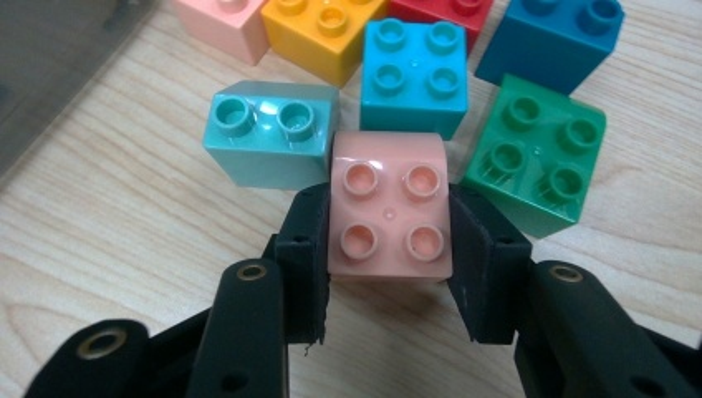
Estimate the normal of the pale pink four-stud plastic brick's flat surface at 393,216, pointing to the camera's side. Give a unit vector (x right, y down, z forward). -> x=0.06, y=-0.26, z=-0.96
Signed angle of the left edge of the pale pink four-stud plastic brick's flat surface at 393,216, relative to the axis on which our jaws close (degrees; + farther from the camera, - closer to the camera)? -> -3
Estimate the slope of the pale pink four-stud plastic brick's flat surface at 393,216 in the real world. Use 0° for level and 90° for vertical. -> 4°
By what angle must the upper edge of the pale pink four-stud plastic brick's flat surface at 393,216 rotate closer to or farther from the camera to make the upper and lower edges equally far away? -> turn it 13° closer to the camera
